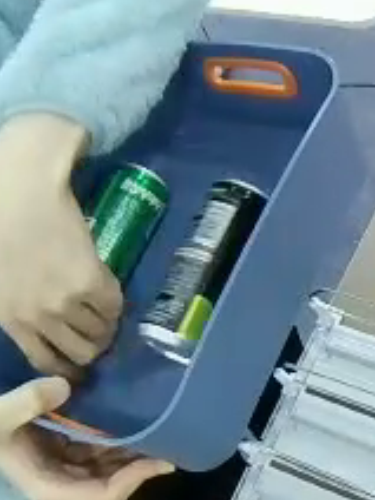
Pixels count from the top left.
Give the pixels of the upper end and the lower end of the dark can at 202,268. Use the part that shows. 243,182 and 163,354
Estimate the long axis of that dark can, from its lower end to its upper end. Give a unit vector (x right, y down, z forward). [0.41, -0.87, 0.28]
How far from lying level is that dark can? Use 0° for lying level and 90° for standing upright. 1 degree
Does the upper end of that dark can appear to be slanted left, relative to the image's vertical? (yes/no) no
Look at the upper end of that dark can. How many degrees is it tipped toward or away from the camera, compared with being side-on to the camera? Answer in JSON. {"direction": "away", "degrees": 16}
